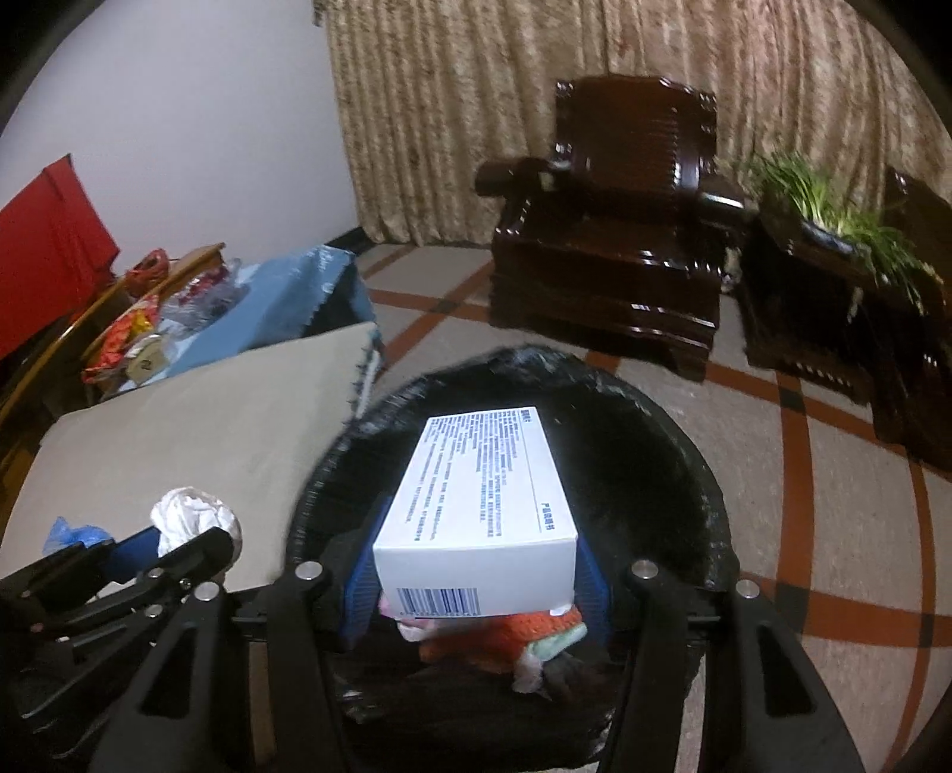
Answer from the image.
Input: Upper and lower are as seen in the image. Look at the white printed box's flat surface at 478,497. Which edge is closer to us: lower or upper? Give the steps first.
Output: Normal (right, down, forward): x=-0.09, y=-0.95, z=-0.31
Result: lower
